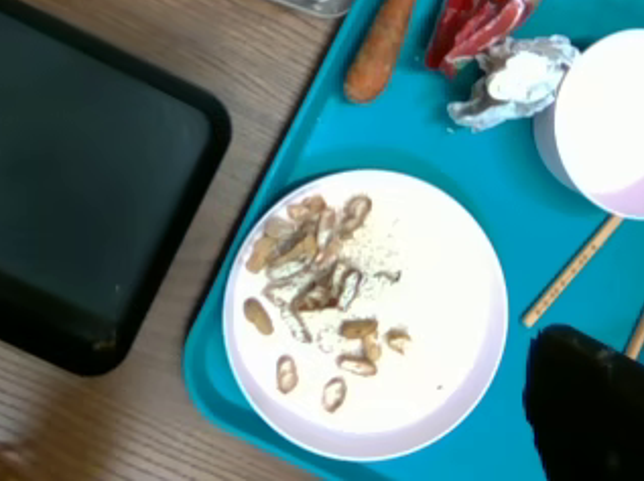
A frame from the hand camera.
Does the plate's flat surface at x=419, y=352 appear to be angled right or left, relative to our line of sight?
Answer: right
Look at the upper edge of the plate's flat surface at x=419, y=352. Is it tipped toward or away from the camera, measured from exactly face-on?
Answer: toward the camera
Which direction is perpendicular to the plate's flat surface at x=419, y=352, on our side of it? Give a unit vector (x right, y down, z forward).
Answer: [0.21, 0.20, -0.96]
